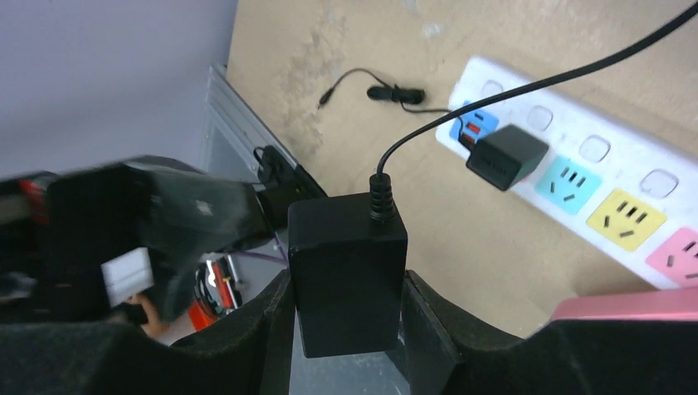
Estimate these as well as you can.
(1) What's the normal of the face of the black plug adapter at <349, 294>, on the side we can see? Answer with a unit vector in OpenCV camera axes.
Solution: x=0.06, y=0.55, z=-0.83
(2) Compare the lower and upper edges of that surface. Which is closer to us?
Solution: The upper edge.
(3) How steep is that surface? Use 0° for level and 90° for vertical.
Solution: 49°.
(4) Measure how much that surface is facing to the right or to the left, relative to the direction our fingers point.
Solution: To the right by 4°.
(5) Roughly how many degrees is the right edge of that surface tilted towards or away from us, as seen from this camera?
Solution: Away from us by 5°.
